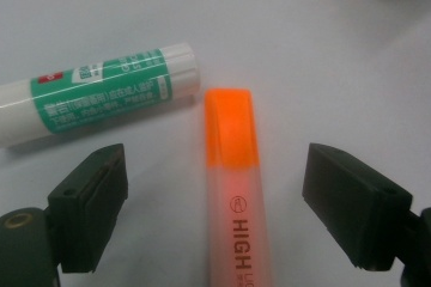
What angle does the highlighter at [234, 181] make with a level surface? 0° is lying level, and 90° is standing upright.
2 deg

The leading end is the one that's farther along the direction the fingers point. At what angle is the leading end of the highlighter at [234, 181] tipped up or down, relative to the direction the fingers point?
57 deg up

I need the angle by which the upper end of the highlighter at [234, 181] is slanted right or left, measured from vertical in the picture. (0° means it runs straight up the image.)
4 deg left

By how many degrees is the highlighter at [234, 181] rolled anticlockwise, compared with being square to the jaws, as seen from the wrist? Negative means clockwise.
1

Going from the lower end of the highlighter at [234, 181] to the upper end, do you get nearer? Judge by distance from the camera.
no

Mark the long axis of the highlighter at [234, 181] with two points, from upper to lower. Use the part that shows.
[228, 87] and [240, 286]

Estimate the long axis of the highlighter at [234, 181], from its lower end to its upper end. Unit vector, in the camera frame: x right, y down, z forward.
[-0.04, -0.96, 0.27]

